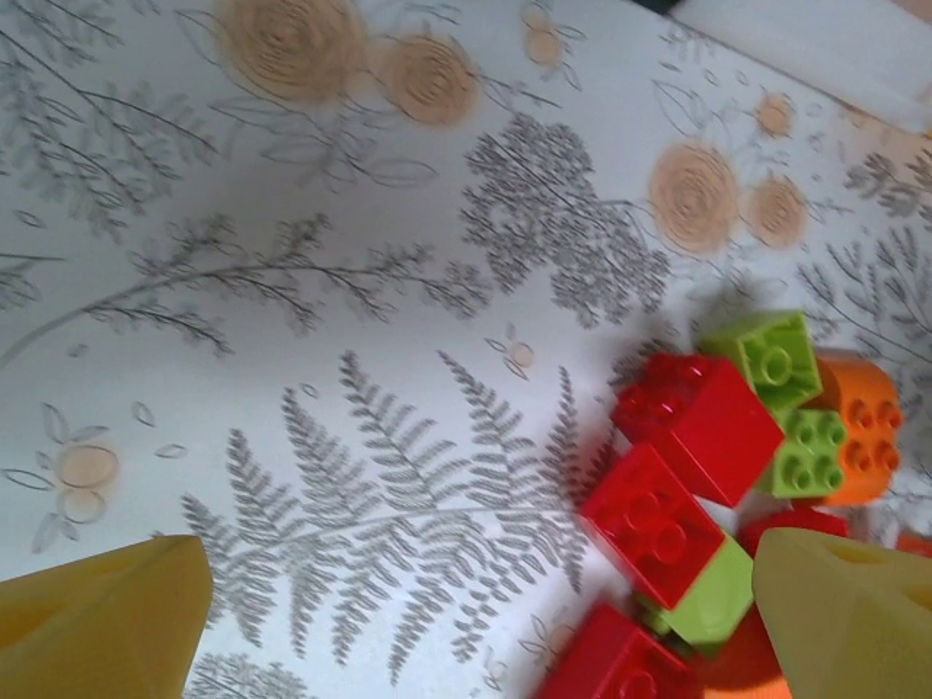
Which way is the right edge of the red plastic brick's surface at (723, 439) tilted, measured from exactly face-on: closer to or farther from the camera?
farther

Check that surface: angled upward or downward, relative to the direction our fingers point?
up

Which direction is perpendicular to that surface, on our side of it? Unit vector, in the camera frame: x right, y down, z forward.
x=0.34, y=0.02, z=-0.94

